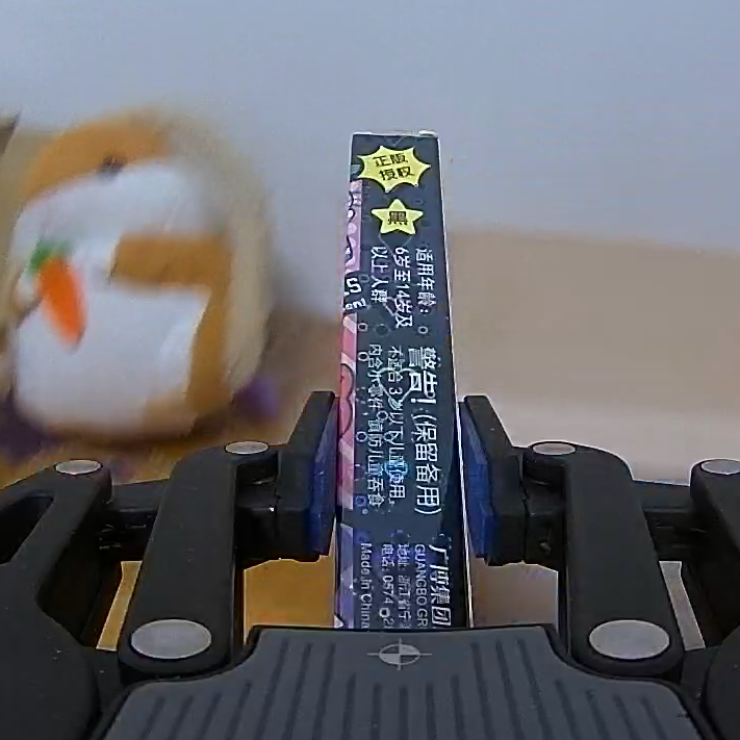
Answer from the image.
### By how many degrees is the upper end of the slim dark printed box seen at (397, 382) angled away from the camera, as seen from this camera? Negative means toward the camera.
37

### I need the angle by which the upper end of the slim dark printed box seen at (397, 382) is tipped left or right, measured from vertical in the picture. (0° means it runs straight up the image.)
Left by 2 degrees.

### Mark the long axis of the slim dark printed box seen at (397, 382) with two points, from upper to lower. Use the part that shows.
(390, 132) and (406, 630)

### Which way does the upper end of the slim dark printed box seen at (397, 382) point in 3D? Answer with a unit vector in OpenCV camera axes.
x=0.00, y=-0.83, z=0.56

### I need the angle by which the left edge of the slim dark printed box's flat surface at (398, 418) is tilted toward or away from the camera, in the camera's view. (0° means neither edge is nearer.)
Toward the camera by 3 degrees.

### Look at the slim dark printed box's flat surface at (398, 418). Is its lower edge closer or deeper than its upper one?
Closer.

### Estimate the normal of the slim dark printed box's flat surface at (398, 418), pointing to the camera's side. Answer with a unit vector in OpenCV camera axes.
x=0.02, y=-0.56, z=-0.83

